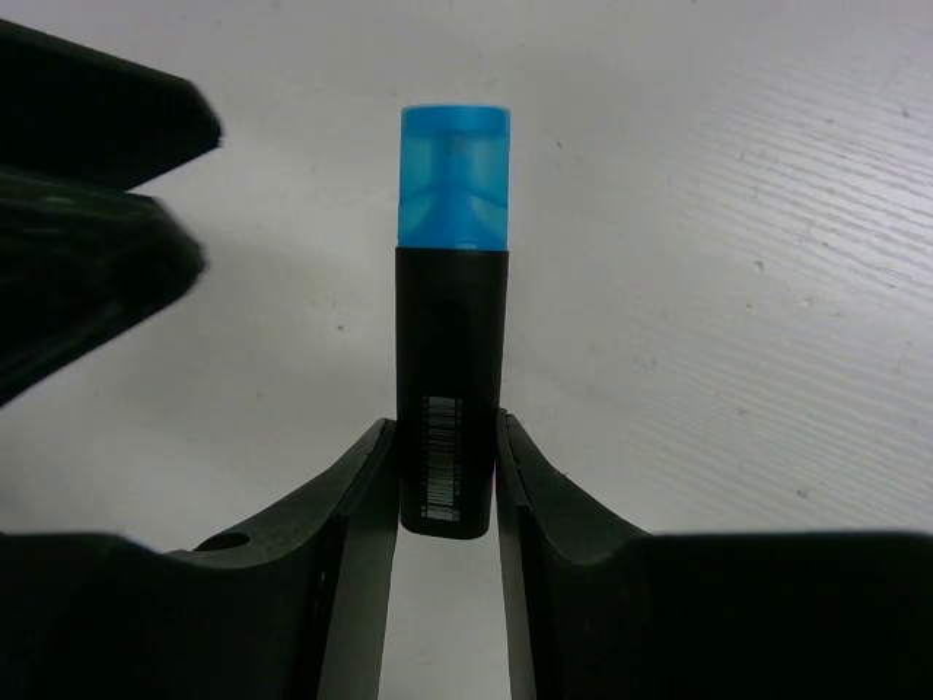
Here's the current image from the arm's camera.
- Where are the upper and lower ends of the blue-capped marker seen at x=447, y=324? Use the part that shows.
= x=448, y=104 and x=446, y=537
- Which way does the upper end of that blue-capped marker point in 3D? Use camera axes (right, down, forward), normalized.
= [0.01, -0.99, -0.17]
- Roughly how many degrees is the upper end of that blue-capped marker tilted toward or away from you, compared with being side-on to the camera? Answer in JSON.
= {"direction": "toward", "degrees": 8}
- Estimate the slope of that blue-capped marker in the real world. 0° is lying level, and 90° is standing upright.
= 6 degrees
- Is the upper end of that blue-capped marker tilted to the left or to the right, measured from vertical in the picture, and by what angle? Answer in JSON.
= {"direction": "none", "degrees": 0}
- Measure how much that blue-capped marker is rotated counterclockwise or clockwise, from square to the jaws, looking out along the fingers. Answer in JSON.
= {"direction": "CW", "degrees": 2}
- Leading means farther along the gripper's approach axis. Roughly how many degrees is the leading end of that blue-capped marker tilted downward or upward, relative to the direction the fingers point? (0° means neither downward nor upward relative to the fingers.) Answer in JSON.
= {"direction": "up", "degrees": 50}
